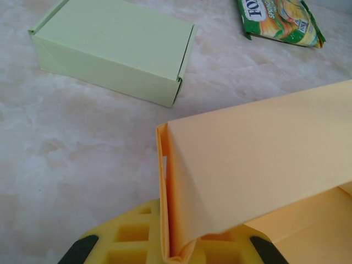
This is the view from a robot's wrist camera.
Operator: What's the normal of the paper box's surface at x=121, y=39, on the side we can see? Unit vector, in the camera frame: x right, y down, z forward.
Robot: (0.23, -0.50, -0.84)
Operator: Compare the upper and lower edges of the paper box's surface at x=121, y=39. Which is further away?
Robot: Upper.
